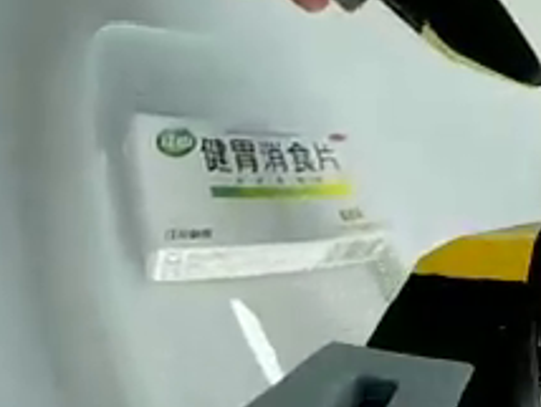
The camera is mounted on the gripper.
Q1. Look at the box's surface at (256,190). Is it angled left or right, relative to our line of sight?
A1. Right

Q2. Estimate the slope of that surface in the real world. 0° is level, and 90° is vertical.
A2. 1 degree

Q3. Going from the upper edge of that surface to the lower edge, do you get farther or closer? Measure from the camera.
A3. Closer

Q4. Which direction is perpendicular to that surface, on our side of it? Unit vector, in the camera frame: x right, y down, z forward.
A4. (0.28, -0.50, -0.82)

